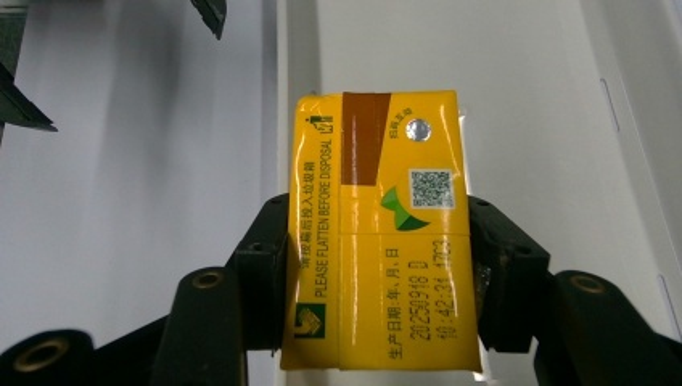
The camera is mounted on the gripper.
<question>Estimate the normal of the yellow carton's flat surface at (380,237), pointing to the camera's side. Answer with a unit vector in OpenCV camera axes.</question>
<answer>(-0.04, -0.28, -0.96)</answer>
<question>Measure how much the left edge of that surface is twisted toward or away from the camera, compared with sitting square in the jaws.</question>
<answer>3 deg away.</answer>
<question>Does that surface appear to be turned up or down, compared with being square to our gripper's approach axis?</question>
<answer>Up.</answer>
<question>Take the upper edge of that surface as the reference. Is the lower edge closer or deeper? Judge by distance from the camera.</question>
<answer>Closer.</answer>
